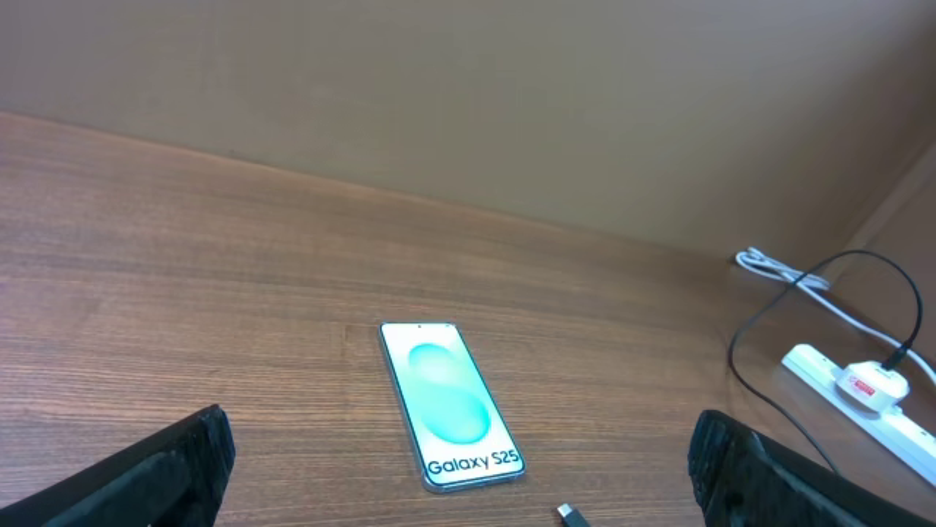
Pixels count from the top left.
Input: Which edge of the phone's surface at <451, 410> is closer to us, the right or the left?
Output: The left edge
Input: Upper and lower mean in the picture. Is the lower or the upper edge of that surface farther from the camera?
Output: The upper edge
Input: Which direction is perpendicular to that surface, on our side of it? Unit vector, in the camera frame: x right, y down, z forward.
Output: x=0.29, y=-0.82, z=-0.49
